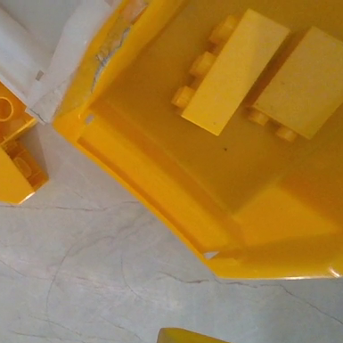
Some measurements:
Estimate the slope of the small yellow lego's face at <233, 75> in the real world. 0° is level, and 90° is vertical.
7 degrees
